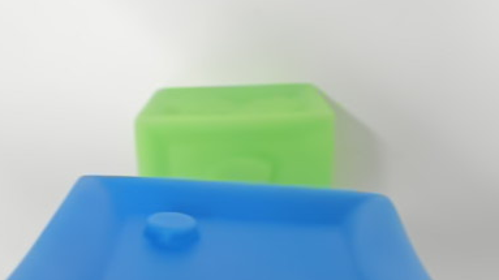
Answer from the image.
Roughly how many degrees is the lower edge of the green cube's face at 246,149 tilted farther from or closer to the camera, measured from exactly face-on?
15° farther from the camera
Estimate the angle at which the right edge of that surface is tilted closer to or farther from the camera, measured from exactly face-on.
0°
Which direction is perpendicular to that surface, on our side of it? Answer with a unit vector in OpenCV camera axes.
x=0.01, y=0.24, z=-0.97
